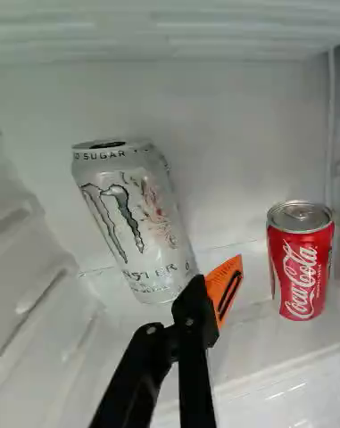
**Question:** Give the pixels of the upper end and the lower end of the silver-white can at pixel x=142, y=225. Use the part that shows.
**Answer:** x=107, y=138 and x=175, y=301

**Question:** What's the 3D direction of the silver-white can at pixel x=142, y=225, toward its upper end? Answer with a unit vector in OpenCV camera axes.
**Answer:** [-0.26, -0.89, -0.37]

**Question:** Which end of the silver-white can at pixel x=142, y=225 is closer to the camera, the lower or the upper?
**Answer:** The upper end

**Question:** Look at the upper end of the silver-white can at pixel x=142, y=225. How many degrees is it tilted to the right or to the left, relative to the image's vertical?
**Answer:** To the left by 23°

